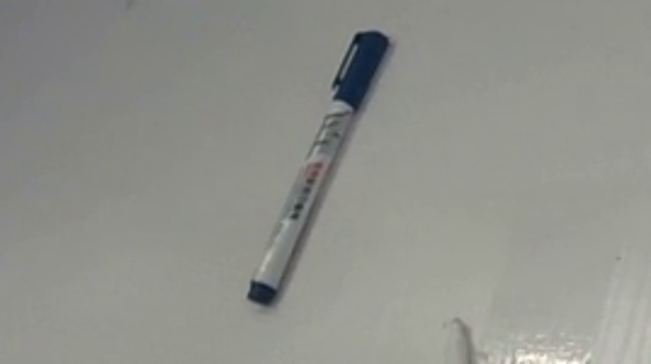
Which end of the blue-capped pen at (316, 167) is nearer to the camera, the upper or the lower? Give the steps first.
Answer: Ends: upper (375, 31); lower (257, 304)
Axis, lower to upper (right, down, forward): (0.36, -0.86, 0.36)
Result: The lower end.
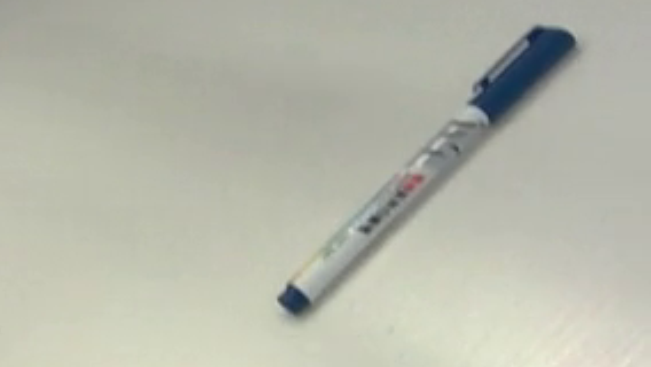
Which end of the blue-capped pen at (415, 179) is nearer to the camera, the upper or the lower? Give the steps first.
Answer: Ends: upper (563, 30); lower (286, 308)
Axis, lower to upper (right, down, forward): (0.65, -0.71, 0.28)
Result: The lower end.
